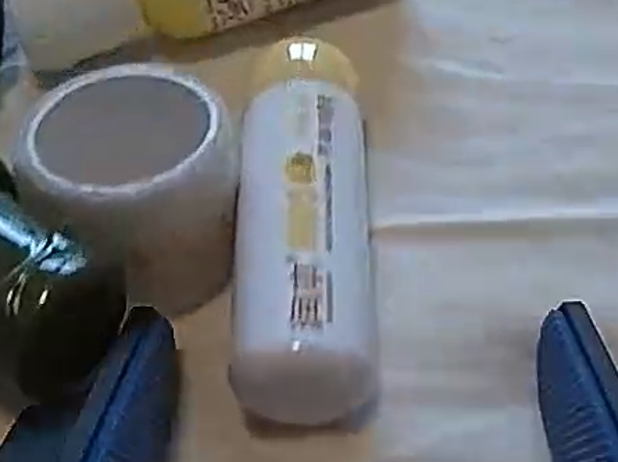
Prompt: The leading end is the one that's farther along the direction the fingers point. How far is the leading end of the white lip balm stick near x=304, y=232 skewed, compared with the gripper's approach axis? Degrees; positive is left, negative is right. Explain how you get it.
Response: Ends: upper x=305, y=39; lower x=305, y=425
Axis, lower to upper (right, down, forward): (0.00, -0.83, 0.55)
Fingers: (0.04, -0.38, 0.92)
Result: 2

